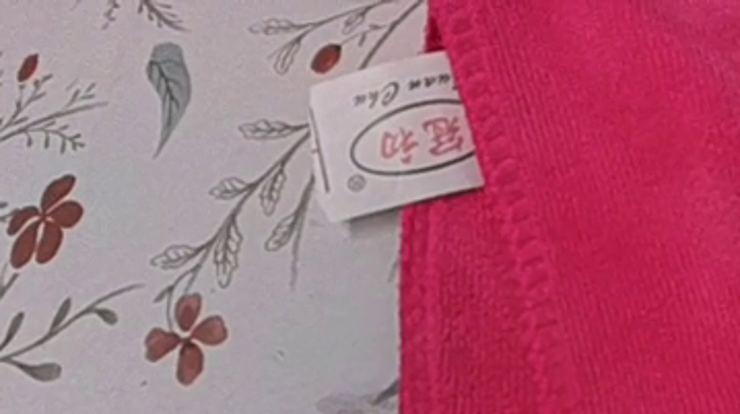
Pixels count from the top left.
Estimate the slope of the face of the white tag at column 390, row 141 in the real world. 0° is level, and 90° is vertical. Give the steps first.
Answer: Normal (right, down, forward): (-0.22, -0.45, -0.86)
Up: (-0.15, -0.53, -0.83)
Result: 7°
